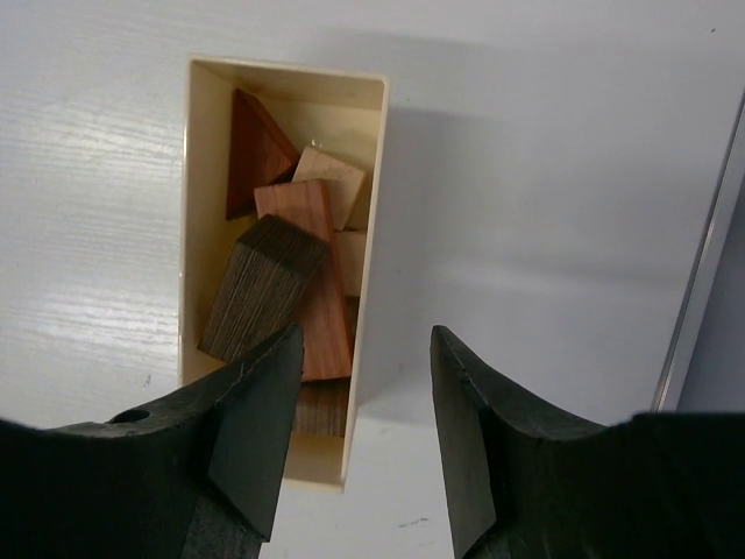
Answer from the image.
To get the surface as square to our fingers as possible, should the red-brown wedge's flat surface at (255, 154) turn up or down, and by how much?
Turn it 38° down
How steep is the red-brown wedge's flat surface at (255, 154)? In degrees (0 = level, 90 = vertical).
2°
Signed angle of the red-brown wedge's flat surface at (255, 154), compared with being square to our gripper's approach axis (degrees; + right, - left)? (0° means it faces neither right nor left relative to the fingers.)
-4
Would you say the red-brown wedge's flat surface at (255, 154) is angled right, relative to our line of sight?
No
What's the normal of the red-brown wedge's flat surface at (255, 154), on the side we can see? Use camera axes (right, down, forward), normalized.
x=-0.09, y=0.21, z=-0.97
